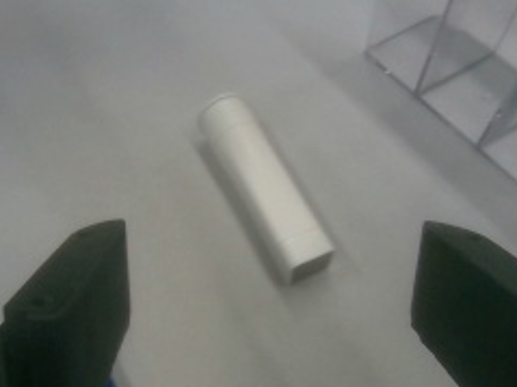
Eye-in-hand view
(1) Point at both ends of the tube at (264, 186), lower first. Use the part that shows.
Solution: (315, 272) and (212, 100)
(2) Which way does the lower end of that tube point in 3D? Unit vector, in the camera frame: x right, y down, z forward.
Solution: [0.45, 0.76, -0.46]
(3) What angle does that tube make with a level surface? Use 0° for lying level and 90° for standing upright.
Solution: 2°
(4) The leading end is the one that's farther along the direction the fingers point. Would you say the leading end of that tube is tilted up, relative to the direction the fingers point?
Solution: yes
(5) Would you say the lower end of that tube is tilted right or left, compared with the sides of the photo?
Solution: right
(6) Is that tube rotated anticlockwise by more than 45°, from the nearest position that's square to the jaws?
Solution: no
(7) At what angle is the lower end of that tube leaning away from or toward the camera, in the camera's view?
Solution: toward by 29°
